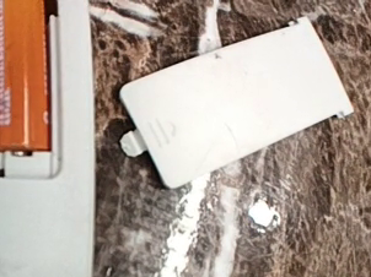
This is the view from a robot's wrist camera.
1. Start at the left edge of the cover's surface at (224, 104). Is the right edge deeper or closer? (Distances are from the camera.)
deeper
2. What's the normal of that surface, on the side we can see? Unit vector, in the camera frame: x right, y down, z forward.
x=0.37, y=-0.22, z=-0.90
